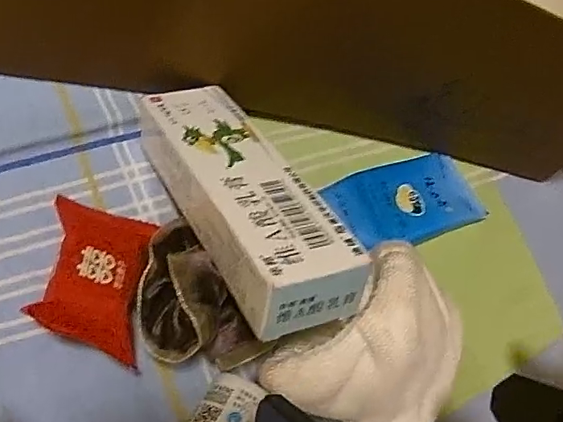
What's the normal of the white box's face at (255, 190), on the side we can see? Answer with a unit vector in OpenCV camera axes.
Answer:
[0.15, -0.79, -0.60]
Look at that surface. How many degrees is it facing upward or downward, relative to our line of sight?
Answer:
54 degrees upward
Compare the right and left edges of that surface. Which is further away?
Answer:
the right edge
